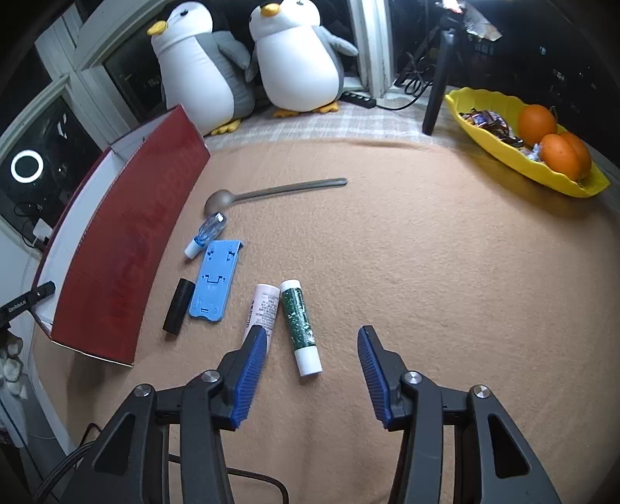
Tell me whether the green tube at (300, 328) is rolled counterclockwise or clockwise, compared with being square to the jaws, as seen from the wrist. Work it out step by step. Ends: upper (287, 280); lower (312, 376)
Axis, lower to upper (right, down, forward): x=-0.25, y=-0.82, z=0.52
Fingers: x=0.00, y=-0.19, z=0.98
Result: CCW
